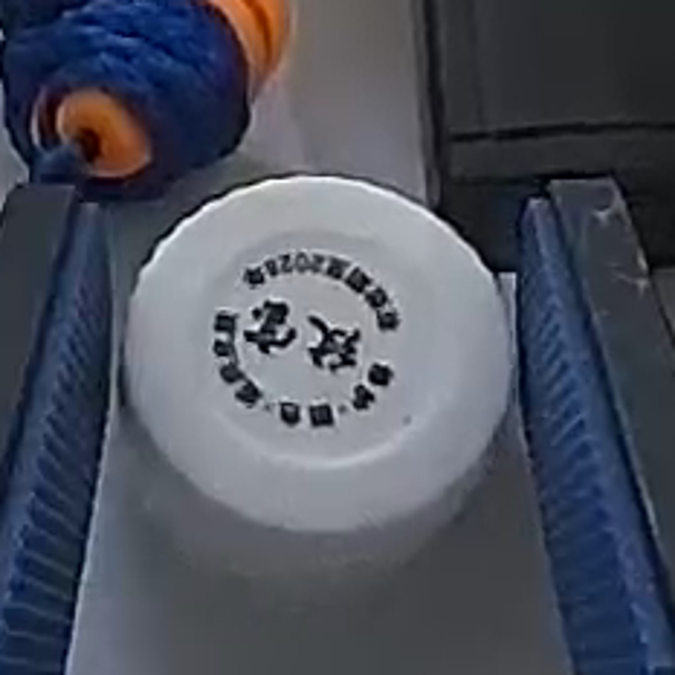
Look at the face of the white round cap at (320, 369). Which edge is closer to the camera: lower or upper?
Lower
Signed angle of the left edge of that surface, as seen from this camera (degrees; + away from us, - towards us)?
-3
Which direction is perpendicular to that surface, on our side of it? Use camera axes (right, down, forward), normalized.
x=0.06, y=-0.33, z=-0.94
